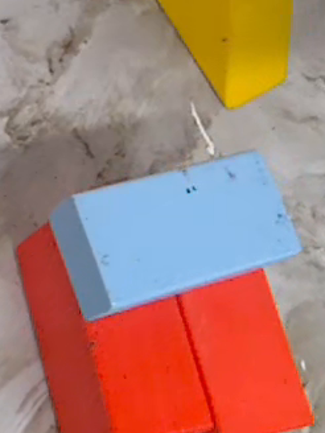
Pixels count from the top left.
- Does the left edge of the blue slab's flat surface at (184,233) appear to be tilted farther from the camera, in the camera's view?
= No.
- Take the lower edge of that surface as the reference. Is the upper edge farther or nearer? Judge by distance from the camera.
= Farther.
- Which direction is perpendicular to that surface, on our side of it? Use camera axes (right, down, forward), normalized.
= [0.52, -0.32, -0.79]
